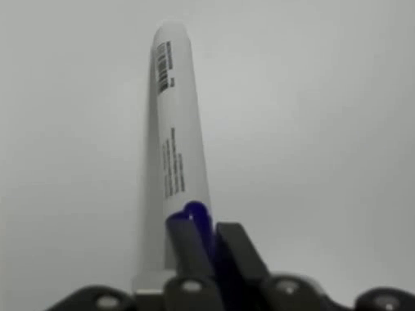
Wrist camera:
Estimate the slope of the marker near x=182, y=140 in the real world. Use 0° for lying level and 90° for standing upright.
48 deg
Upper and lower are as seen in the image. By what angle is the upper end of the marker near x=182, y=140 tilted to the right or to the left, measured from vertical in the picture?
7 deg to the left
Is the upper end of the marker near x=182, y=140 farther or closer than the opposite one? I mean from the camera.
farther
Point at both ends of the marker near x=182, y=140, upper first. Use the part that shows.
x=168, y=22 and x=195, y=255
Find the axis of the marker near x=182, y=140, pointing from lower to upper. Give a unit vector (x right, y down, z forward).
(-0.11, -0.65, 0.75)
